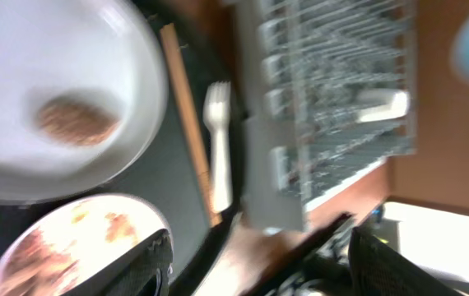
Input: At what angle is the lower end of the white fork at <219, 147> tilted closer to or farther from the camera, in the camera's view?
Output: 4° farther from the camera
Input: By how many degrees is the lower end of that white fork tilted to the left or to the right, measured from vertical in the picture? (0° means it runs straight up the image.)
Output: 3° to the right
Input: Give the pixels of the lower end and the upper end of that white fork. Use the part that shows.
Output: <223, 212> and <215, 82>
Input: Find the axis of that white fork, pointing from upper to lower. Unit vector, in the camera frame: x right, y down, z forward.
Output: [0.05, 1.00, 0.08]
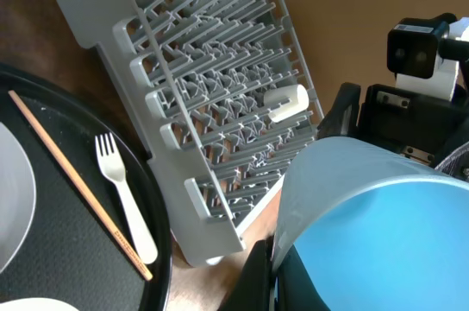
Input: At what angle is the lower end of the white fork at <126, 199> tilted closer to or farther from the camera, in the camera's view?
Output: 6° farther from the camera
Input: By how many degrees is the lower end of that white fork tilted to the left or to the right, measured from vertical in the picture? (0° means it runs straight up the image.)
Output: 23° to the right
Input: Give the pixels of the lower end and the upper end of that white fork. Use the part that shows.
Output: <152, 261> and <99, 135>
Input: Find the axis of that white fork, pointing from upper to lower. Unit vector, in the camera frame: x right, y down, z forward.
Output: [0.33, 0.94, 0.08]
